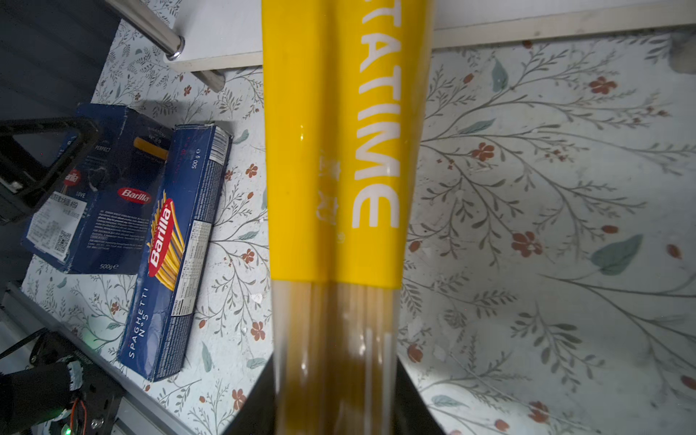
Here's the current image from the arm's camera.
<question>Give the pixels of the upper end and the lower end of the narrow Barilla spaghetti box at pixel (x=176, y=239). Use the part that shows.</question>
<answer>(x=204, y=121) and (x=142, y=382)</answer>
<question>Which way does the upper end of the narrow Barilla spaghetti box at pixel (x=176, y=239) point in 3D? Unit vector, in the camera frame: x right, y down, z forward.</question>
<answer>x=0.14, y=-0.98, z=0.15</answer>
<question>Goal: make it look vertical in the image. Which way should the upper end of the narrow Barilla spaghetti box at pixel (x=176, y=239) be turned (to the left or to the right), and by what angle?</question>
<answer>turn it 13 degrees left</answer>
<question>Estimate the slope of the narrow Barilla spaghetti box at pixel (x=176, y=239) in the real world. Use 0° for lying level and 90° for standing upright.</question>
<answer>0 degrees</answer>
